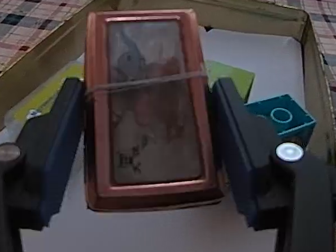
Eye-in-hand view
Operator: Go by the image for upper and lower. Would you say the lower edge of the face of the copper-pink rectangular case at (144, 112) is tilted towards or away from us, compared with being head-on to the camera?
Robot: Towards.
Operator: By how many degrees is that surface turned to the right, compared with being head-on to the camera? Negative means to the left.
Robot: 2
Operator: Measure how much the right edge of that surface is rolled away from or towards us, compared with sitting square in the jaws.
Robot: 2 degrees away.
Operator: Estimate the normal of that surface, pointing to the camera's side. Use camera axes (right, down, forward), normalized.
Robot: [0.10, -0.31, -0.95]
